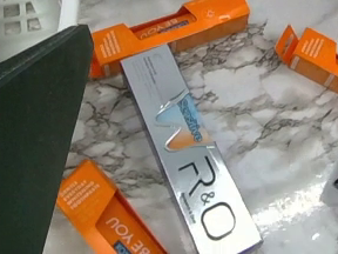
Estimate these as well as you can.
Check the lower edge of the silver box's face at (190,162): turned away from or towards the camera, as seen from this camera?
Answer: towards the camera
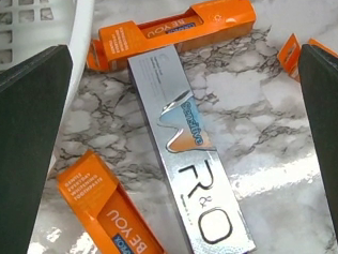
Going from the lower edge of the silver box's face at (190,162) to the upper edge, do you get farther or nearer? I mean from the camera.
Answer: farther
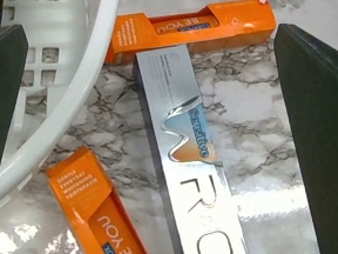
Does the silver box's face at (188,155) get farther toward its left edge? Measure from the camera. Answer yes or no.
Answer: no
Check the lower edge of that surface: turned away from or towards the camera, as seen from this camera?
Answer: towards the camera
